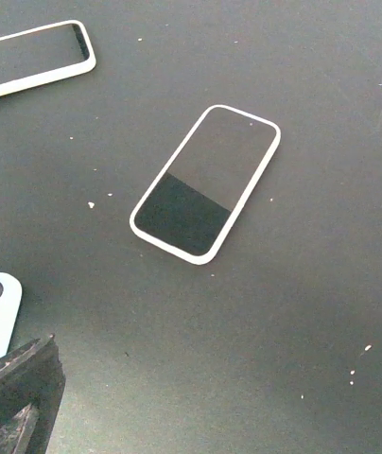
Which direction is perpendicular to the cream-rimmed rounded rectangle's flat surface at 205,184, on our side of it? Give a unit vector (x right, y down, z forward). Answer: (-0.10, -0.45, -0.89)
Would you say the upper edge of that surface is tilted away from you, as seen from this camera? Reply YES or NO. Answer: YES
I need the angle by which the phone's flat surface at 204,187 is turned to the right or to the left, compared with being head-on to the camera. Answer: 4° left
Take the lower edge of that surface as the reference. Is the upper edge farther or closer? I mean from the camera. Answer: Farther
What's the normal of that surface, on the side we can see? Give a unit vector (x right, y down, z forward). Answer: (-0.10, -0.45, -0.89)
